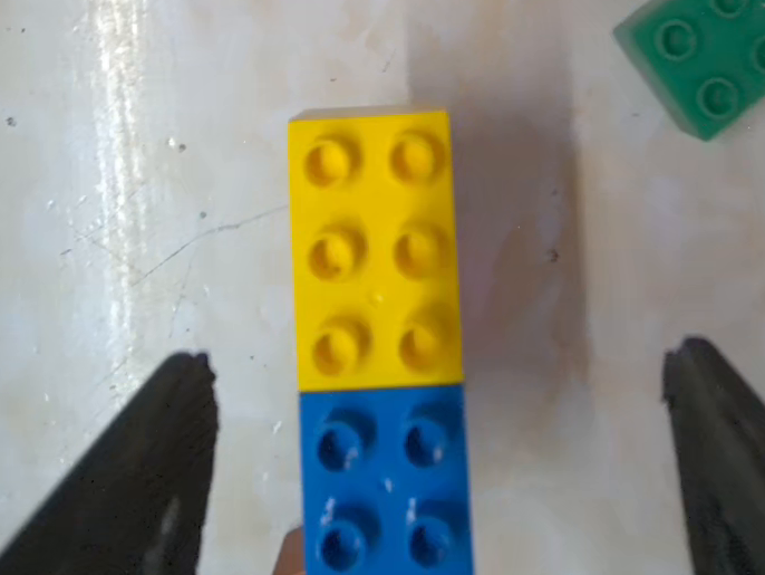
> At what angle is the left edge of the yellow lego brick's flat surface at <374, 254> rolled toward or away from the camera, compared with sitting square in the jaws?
2 degrees toward the camera
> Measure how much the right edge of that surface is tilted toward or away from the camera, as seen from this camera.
4 degrees toward the camera
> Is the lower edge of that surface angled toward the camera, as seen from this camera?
no
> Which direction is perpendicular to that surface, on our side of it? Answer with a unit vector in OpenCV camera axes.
(-0.05, 0.25, -0.97)
